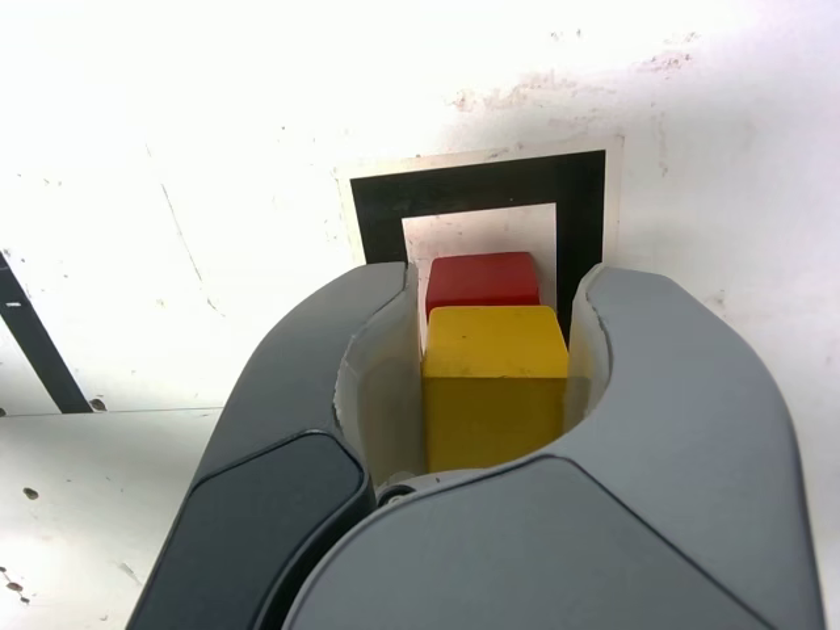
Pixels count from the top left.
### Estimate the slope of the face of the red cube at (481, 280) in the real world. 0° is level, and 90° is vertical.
90°.

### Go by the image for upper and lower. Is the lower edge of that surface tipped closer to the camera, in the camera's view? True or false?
True.

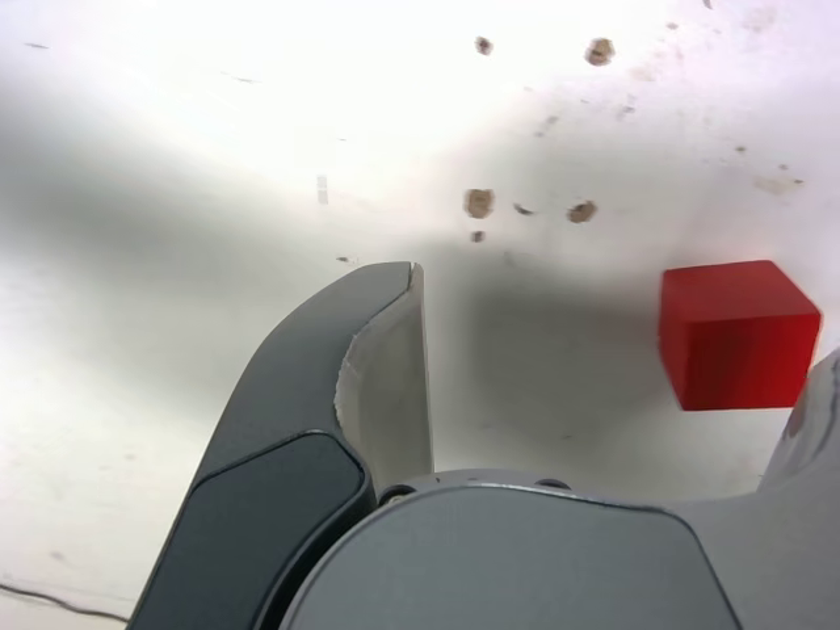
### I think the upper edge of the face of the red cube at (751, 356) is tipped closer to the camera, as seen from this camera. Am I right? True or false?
True.

